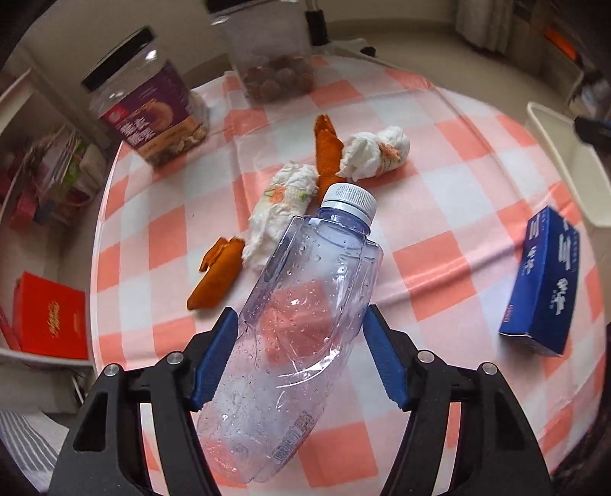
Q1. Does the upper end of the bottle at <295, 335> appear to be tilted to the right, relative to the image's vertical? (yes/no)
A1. Yes

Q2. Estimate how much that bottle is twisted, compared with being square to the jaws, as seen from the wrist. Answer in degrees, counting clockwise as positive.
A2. 23

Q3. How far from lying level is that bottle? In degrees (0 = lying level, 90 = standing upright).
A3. 2°

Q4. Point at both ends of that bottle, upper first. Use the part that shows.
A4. <352, 184> and <231, 479>

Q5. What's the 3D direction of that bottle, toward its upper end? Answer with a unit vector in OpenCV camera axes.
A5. [0.36, -0.91, 0.20]

